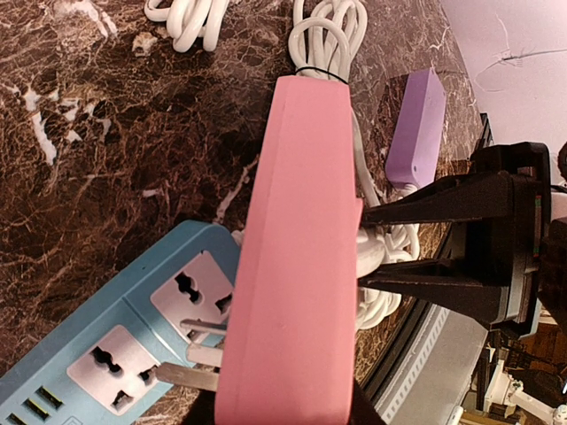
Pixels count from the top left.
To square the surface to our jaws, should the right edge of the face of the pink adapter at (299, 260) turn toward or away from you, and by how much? 0 deg.
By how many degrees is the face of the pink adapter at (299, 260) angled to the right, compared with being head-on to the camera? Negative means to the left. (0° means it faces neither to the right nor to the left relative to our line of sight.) 3
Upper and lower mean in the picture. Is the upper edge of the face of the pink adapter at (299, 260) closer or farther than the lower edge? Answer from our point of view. Farther.
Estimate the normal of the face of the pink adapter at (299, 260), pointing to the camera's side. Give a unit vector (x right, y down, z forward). (0.00, -0.53, -0.85)
